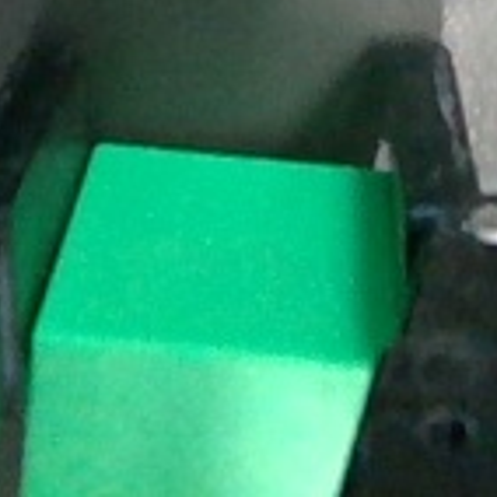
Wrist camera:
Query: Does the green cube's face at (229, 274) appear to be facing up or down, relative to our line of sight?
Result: up
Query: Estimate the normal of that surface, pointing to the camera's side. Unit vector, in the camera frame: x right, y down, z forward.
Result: [0.00, -0.79, -0.61]
